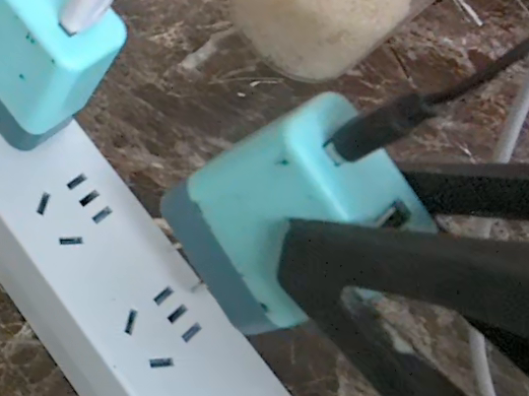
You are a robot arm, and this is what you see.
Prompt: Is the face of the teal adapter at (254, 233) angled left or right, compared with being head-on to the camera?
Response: Left

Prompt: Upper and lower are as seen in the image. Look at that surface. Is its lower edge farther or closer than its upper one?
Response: Farther

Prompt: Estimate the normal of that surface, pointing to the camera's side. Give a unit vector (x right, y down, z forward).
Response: [-0.40, 0.42, -0.81]

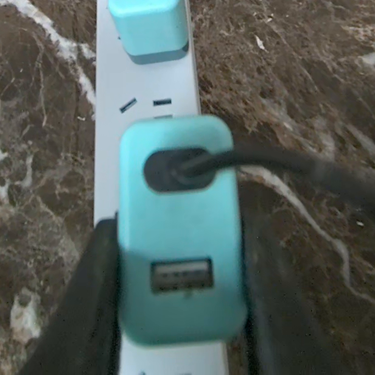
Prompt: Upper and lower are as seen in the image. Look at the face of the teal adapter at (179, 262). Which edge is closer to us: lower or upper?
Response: The upper edge

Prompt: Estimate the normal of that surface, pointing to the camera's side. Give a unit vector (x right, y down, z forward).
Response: [0.01, 0.09, -1.00]

